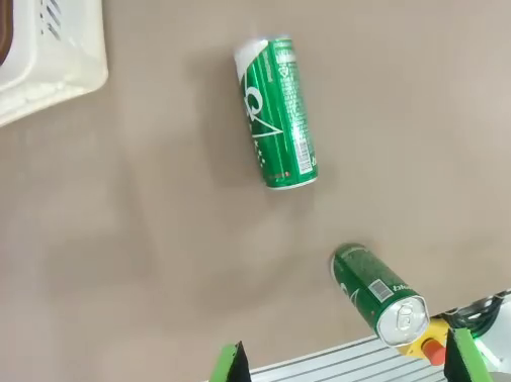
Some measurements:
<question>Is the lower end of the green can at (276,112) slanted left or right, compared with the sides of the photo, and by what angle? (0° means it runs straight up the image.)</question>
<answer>11° right.</answer>
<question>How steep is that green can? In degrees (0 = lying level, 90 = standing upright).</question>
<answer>2°.</answer>
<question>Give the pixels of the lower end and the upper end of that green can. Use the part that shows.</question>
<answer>(291,188) and (262,37)</answer>
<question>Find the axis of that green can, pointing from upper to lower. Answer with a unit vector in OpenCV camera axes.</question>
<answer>x=0.22, y=0.94, z=0.28</answer>
